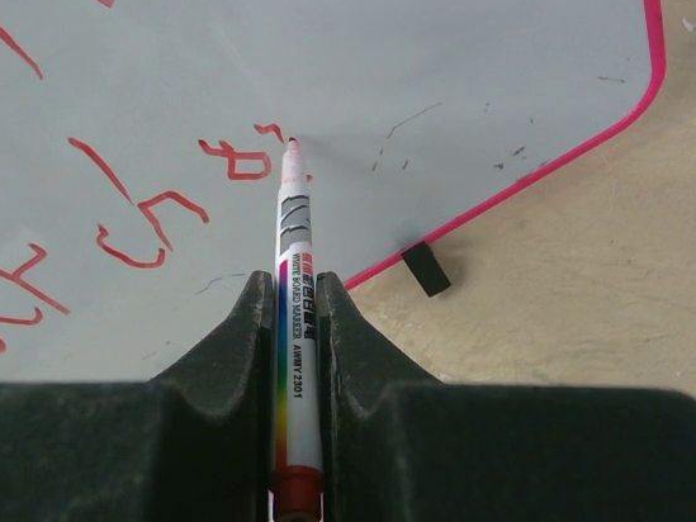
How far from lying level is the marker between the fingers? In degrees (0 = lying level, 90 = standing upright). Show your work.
Ends: upper <292, 137>; lower <299, 521>
Axis, lower to upper (right, down, forward): (-0.09, -0.58, 0.81)
Up: (-0.32, -0.20, -0.93)
Result: 37 degrees
